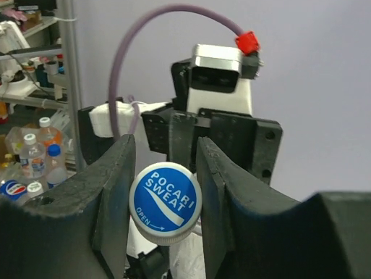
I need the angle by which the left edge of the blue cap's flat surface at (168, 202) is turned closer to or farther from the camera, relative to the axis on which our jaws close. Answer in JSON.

{"direction": "farther", "degrees": 1}

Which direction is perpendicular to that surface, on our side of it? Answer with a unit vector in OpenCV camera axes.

[0.03, -0.24, -0.97]

